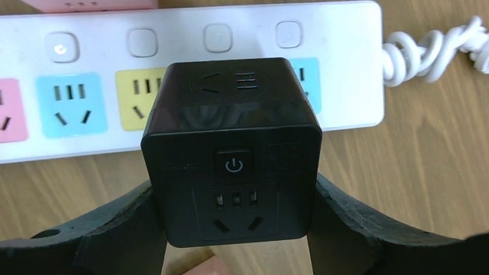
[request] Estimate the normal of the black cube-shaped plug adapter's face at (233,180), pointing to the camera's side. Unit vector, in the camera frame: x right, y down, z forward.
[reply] (0.07, 0.59, -0.81)
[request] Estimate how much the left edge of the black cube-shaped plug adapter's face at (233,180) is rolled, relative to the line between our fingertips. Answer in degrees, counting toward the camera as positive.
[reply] 5
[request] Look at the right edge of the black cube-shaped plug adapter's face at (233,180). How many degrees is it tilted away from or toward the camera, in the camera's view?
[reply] 3° away
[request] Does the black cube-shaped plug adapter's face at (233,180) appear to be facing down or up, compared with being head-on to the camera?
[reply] Down
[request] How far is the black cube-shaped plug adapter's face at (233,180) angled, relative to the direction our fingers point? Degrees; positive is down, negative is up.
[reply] -14
